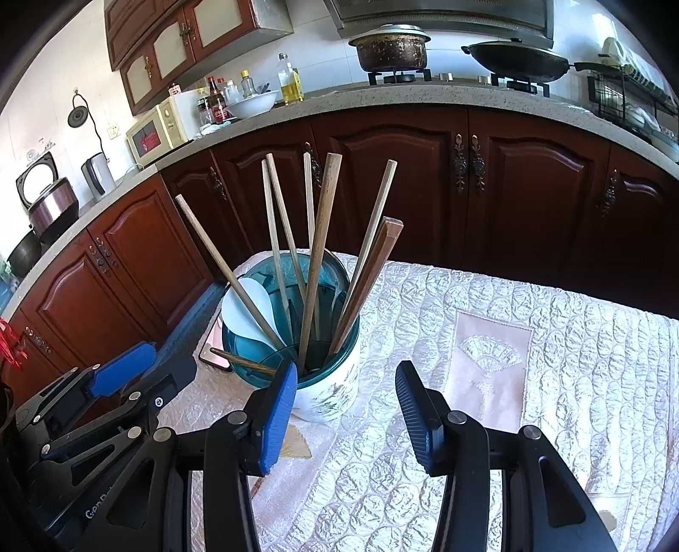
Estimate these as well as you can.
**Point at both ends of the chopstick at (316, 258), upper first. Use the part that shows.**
(335, 153) and (301, 365)

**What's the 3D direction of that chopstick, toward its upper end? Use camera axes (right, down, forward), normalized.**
[0.18, -0.83, -0.52]

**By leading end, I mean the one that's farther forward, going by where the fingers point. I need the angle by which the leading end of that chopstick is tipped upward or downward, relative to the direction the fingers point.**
67° downward

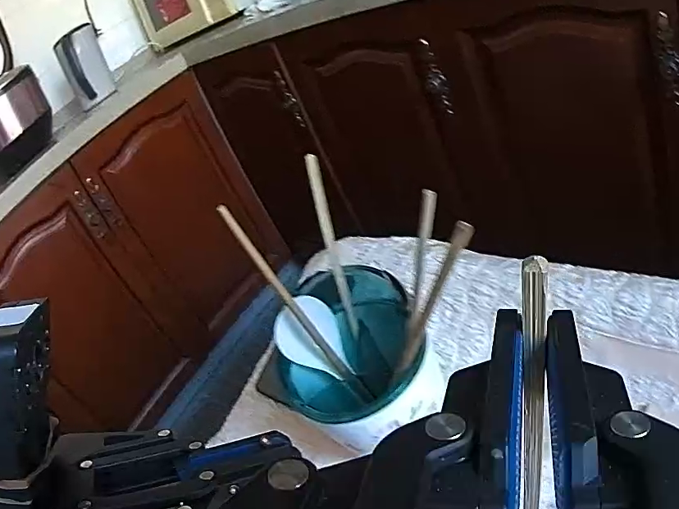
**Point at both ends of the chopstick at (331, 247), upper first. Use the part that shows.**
(309, 153) and (357, 339)

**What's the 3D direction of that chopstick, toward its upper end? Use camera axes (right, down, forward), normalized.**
[-0.24, -0.94, -0.25]

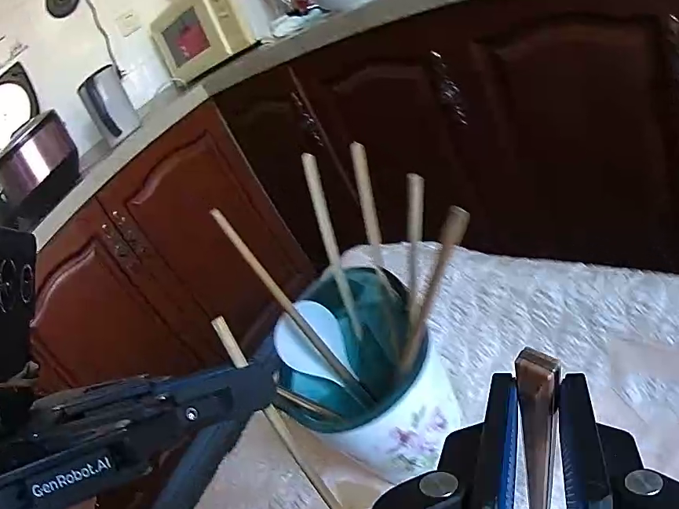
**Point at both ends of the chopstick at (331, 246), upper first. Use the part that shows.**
(306, 152) and (360, 340)

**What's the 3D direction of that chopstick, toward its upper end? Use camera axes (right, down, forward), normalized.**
[-0.28, -0.94, -0.21]

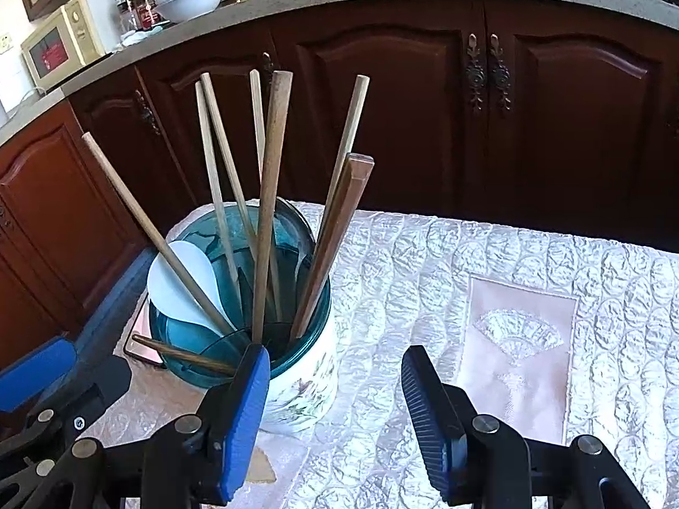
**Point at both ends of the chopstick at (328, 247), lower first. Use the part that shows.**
(295, 341) and (360, 153)

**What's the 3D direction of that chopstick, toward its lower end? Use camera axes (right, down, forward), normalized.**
[-0.27, 0.72, 0.64]

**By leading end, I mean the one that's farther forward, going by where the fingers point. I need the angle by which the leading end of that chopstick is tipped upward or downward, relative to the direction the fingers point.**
61° downward

